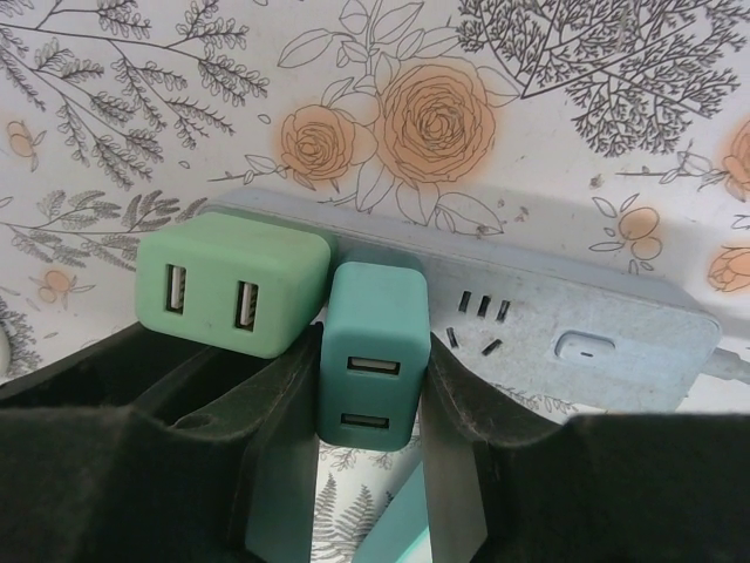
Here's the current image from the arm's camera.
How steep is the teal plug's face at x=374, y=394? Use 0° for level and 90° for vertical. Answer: 8 degrees.
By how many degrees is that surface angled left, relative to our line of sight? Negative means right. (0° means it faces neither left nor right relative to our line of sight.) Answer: 2
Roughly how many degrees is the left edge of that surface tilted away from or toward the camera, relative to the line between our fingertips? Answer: 1 degree away.
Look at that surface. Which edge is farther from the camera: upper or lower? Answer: Lower.
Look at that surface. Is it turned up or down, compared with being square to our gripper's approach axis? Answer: Up.
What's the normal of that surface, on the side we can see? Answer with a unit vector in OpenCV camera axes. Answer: [-0.03, 0.40, -0.92]
